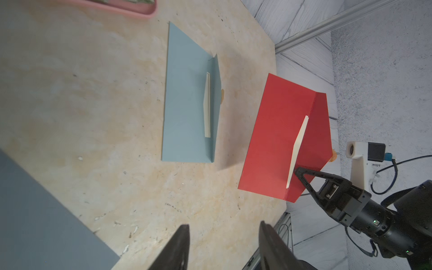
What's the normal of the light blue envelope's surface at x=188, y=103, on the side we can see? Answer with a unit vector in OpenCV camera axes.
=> x=0.76, y=-0.08, z=-0.65
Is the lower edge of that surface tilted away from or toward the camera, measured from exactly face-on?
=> Toward the camera
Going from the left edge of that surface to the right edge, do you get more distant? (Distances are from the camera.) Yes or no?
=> Yes
